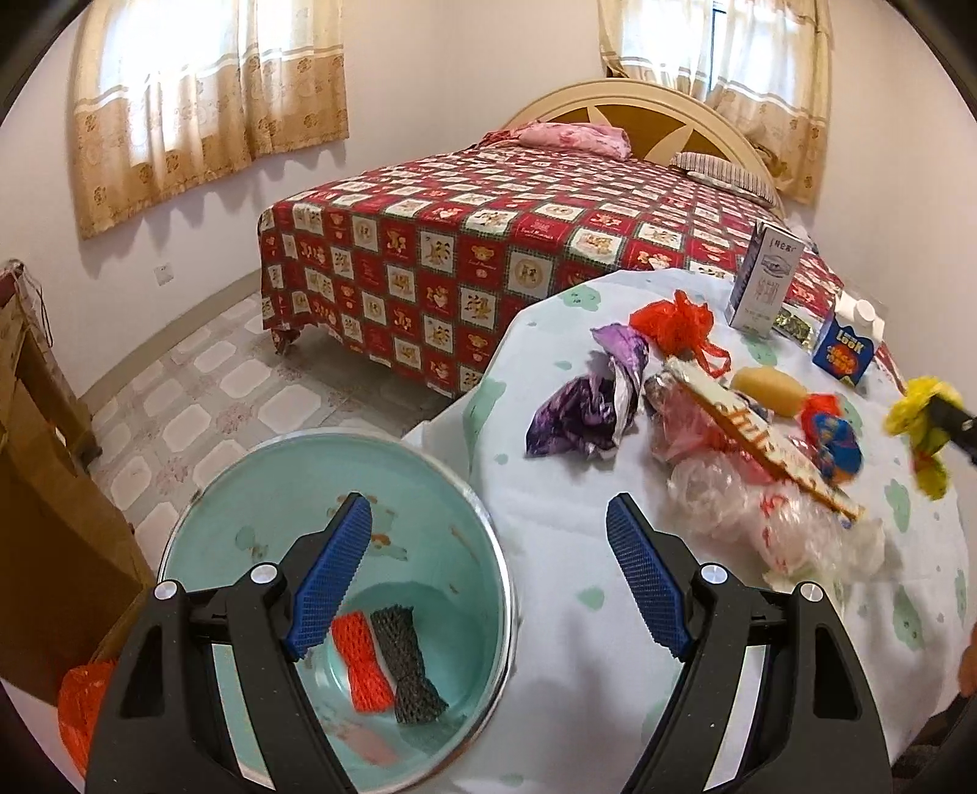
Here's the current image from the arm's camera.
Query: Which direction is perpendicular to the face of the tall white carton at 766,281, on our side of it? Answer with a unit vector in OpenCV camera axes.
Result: (-0.31, 0.63, -0.71)
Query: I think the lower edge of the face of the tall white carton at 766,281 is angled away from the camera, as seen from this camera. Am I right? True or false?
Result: True.
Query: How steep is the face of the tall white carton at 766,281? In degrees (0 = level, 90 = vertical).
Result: 90°.
